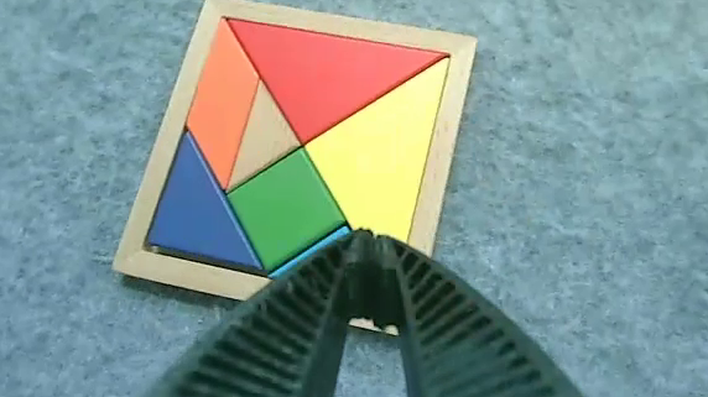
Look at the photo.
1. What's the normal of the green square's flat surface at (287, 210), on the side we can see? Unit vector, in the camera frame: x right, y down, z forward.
x=-0.18, y=-0.16, z=-0.97
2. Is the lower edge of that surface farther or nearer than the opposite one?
Nearer
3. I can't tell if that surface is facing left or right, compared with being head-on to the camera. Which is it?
Left
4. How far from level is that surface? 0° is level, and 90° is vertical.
1°
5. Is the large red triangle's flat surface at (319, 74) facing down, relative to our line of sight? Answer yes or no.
No
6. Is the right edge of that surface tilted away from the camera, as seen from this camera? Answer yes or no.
No
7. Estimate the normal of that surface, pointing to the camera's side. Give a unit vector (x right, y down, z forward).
x=-0.17, y=-0.19, z=-0.97
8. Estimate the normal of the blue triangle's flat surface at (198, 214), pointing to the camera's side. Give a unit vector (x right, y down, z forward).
x=-0.18, y=-0.15, z=-0.97
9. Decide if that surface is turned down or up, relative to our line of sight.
Up
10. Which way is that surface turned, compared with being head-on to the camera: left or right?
Left
